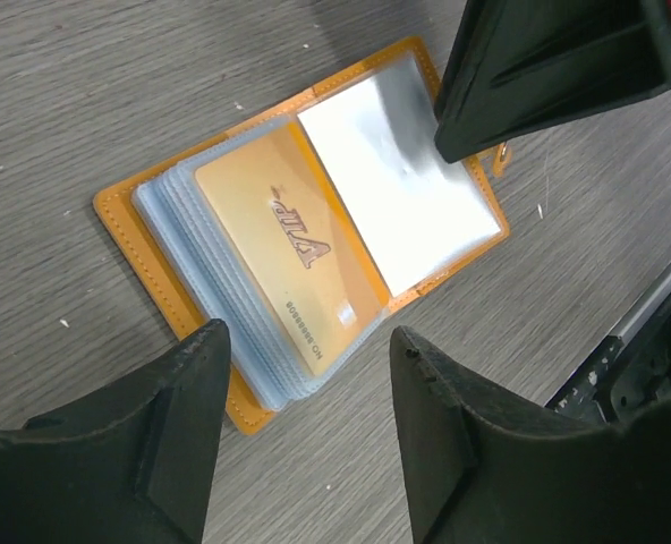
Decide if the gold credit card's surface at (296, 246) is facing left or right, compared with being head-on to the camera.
Right

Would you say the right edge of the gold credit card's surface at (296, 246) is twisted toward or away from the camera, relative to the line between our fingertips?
Away

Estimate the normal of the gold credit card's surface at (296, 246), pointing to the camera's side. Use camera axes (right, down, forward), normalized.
(0.67, -0.16, -0.73)

